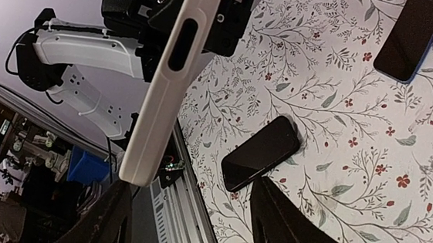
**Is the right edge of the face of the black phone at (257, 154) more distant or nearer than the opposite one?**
Nearer.

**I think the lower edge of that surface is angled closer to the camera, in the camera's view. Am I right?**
Yes.

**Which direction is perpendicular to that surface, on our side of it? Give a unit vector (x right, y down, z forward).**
[-0.69, -0.40, -0.60]

